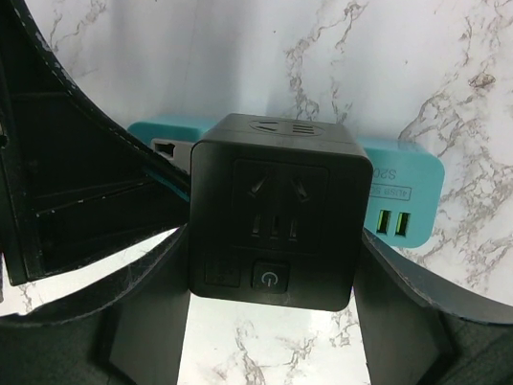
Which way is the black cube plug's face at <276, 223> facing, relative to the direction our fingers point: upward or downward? upward
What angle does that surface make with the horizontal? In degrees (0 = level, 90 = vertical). 5 degrees
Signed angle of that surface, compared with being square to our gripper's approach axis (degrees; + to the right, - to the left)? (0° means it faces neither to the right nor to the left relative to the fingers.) -4
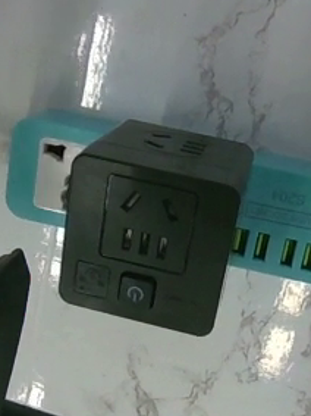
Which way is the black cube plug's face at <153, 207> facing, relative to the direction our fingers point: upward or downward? upward
